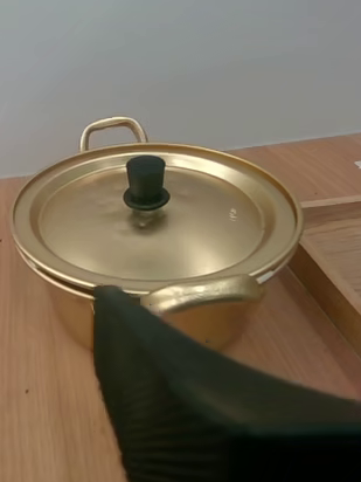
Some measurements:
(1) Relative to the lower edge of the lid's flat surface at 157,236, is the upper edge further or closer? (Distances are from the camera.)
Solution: Further.
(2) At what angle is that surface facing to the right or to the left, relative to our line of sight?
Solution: Right by 3 deg.
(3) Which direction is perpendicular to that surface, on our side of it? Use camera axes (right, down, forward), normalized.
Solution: (0.06, -0.80, -0.60)
